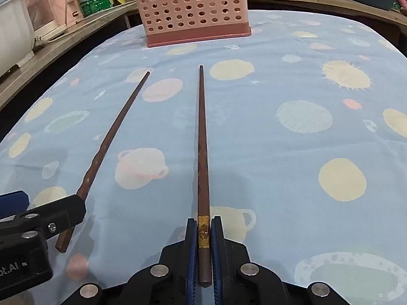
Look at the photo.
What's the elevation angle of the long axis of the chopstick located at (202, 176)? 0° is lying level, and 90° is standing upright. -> 3°.
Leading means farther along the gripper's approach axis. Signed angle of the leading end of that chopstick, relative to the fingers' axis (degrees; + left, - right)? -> 1
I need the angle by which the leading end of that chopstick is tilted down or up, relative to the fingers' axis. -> Up by 33°.
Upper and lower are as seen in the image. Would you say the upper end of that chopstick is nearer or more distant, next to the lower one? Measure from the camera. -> More distant.
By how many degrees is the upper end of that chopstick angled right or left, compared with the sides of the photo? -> Left by 1°.
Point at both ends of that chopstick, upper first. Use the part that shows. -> (201, 65) and (205, 286)
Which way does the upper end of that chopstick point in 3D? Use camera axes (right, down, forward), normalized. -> (-0.01, -0.69, 0.72)
